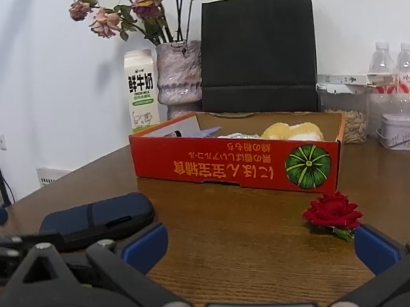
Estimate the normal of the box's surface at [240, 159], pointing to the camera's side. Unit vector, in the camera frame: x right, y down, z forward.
[-0.45, 0.33, -0.83]
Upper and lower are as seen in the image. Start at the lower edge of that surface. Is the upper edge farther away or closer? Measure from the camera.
Closer.
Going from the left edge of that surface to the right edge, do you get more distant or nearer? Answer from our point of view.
Nearer.
